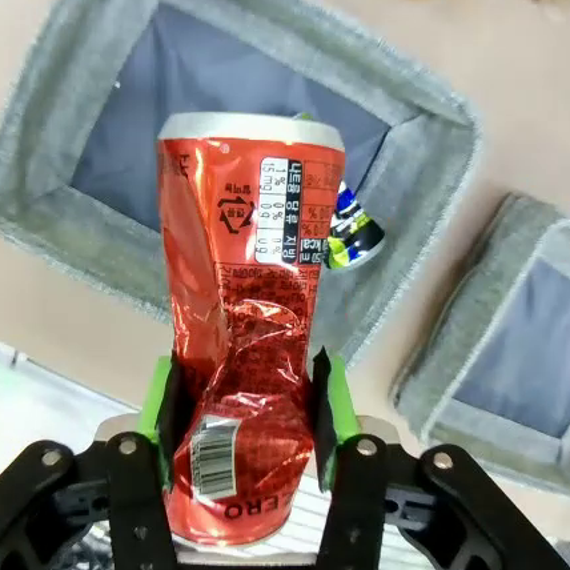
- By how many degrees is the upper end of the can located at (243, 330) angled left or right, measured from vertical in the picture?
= 3° right
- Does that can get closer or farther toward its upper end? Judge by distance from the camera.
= closer
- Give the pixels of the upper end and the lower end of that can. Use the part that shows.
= (254, 114) and (230, 547)
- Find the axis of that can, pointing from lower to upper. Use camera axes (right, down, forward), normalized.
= (0.06, -0.98, -0.18)
